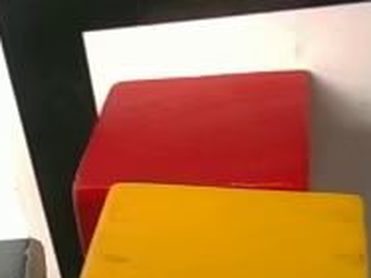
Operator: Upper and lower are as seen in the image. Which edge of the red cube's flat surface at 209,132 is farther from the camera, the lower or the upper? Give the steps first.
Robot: Normal (right, down, forward): (-0.09, -0.85, -0.53)
Result: Upper.
